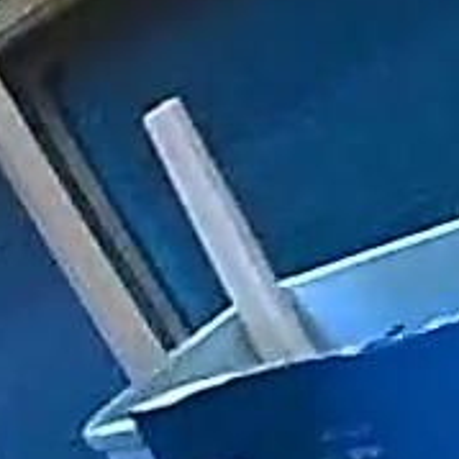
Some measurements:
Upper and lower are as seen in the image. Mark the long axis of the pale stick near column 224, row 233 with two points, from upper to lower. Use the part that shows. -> column 157, row 103 and column 294, row 363
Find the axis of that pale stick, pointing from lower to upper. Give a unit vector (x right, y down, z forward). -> [-0.48, -0.87, 0.10]
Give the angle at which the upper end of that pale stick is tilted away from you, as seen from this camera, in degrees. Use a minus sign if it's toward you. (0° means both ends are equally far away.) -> 5
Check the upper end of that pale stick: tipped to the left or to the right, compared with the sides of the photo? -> left
